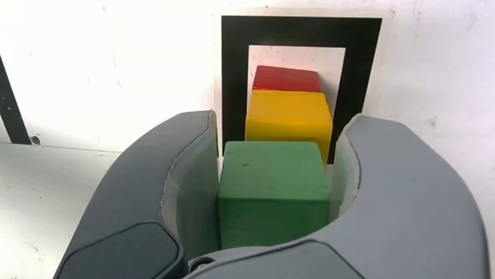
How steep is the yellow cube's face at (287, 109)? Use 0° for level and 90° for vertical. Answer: 89°
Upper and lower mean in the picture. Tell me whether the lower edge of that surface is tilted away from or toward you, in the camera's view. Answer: toward
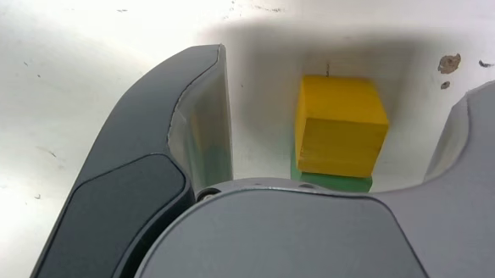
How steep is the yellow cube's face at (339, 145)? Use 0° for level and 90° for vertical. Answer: 3°
